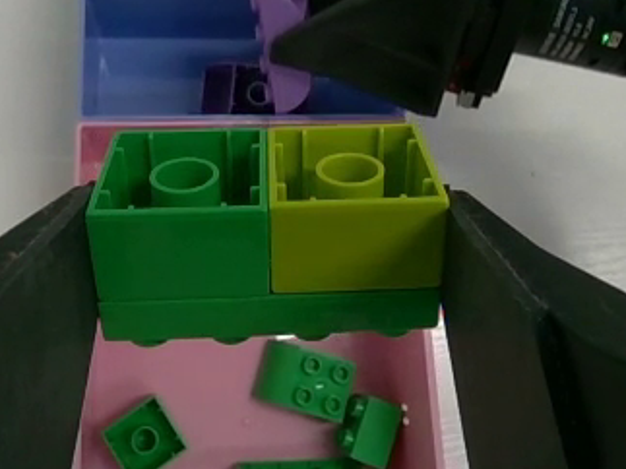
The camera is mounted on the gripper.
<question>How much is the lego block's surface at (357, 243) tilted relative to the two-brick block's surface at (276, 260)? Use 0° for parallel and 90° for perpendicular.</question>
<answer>1°.</answer>
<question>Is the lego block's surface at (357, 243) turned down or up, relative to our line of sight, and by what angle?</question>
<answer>35° down.</answer>
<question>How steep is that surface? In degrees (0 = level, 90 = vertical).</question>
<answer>44°.</answer>
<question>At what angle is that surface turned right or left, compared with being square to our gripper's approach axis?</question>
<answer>3° right.</answer>
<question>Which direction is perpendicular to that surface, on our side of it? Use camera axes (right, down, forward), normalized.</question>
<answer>x=0.06, y=0.56, z=-0.82</answer>
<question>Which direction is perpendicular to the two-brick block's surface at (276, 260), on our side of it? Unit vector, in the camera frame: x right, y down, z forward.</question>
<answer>x=0.07, y=0.58, z=-0.81</answer>
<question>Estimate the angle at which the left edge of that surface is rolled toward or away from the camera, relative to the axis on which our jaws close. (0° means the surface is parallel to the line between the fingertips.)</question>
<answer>3° toward.</answer>
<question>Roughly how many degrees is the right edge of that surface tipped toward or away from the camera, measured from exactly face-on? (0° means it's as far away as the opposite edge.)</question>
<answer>2° away.</answer>
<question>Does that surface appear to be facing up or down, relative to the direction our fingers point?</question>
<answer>Up.</answer>
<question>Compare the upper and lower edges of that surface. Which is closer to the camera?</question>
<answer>Upper.</answer>
